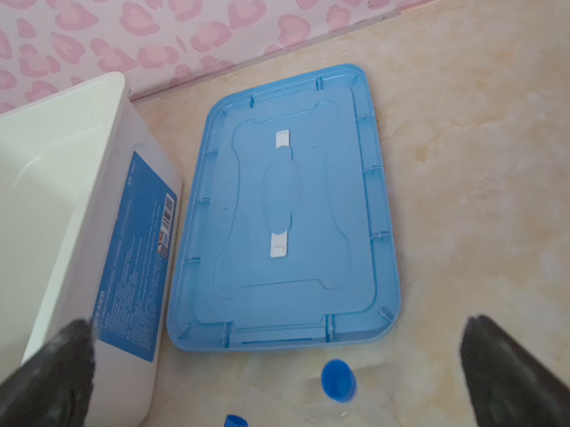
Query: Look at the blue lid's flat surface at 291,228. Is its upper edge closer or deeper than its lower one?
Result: Deeper
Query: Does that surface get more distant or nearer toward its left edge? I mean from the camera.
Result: More distant
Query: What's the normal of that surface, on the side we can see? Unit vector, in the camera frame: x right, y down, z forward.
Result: [-0.35, -0.45, -0.82]
